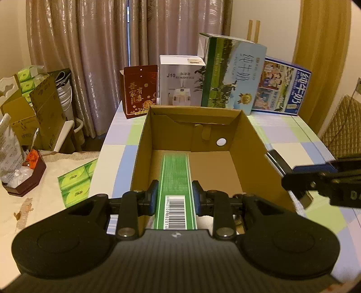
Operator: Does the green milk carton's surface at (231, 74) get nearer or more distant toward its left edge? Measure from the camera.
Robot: nearer
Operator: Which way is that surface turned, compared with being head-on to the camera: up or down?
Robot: down
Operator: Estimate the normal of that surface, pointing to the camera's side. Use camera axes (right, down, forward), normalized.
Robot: [0.15, 0.69, -0.71]
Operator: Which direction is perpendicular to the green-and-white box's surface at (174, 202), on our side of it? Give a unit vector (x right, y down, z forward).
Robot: [0.00, -0.87, -0.50]
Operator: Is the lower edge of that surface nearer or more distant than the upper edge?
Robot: nearer
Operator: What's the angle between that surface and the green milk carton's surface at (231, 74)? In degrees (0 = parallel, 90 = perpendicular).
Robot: 76°
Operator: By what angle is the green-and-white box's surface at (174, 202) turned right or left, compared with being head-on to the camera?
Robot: left by 2°
